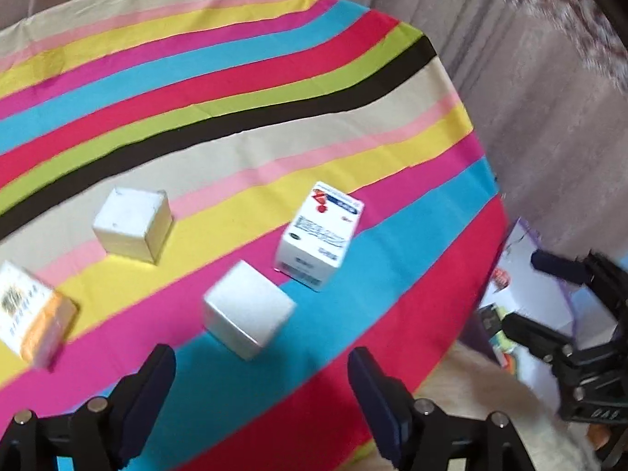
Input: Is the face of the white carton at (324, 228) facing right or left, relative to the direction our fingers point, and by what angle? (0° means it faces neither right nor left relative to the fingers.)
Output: 10° right
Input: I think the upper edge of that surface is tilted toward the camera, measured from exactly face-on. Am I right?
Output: nope
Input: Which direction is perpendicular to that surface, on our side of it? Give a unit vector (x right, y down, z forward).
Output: x=0.30, y=-0.56, z=-0.77
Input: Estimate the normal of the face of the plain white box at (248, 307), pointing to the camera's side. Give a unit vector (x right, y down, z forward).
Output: x=0.33, y=-0.54, z=-0.77
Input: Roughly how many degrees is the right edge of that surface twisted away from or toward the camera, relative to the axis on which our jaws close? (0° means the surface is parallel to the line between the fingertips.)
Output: 9° away
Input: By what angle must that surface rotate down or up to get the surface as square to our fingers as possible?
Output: turn it 41° down
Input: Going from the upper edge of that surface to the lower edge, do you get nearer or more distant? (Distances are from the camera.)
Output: nearer
